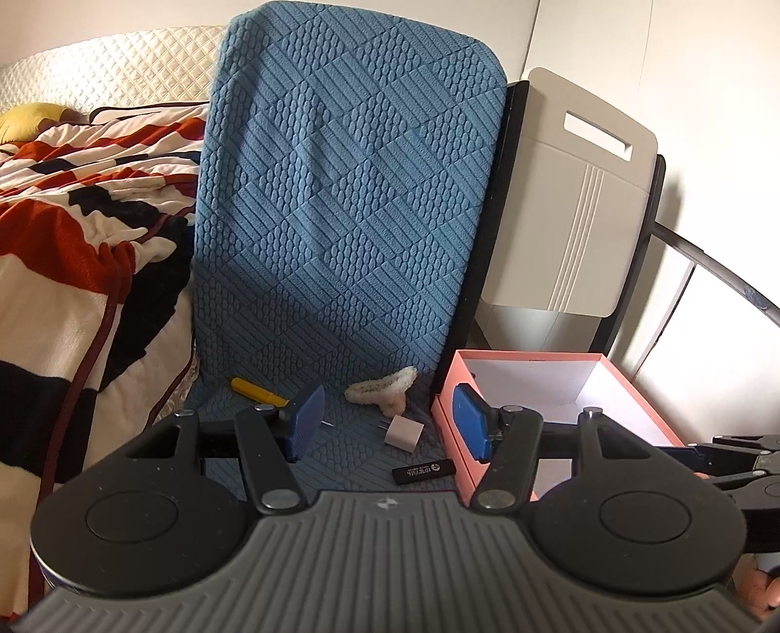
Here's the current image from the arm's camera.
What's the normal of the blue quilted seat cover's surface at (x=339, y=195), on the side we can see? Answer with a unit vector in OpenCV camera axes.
[0.13, 0.43, -0.89]
